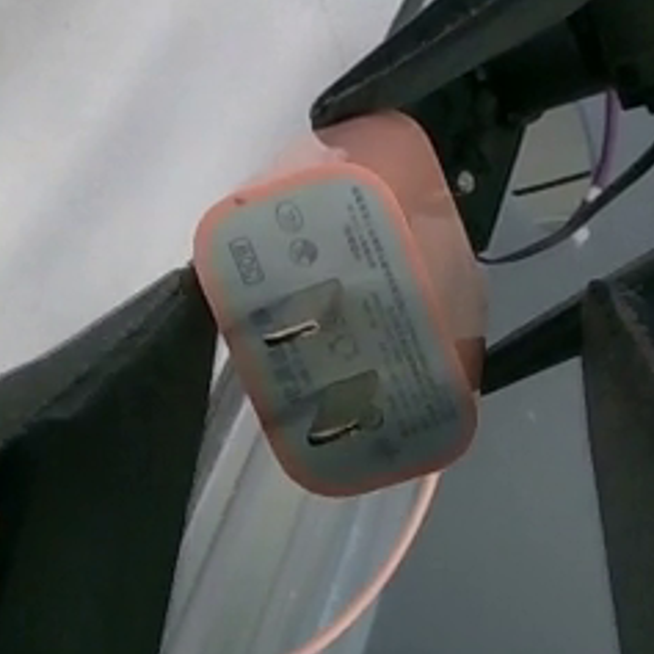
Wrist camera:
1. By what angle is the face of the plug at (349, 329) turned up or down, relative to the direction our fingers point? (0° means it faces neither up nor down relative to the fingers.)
Up by 40 degrees
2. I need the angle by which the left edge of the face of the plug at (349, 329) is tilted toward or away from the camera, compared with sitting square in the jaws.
0 degrees
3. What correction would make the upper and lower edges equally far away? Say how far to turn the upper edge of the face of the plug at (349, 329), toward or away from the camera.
Turn it away from the camera by 19 degrees
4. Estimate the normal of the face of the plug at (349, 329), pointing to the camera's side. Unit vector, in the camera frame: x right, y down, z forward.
[-0.11, 0.33, -0.94]
